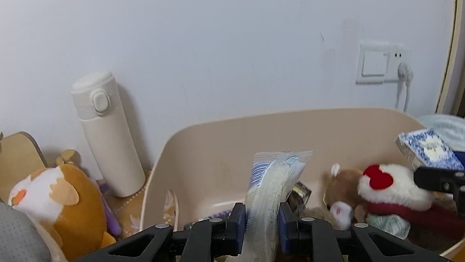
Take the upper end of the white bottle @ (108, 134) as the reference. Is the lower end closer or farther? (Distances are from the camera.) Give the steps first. Ends: lower (134, 193); upper (89, 74)
Axis, upper to lower (right, down, forward): (0.08, 0.84, 0.53)
Result: farther
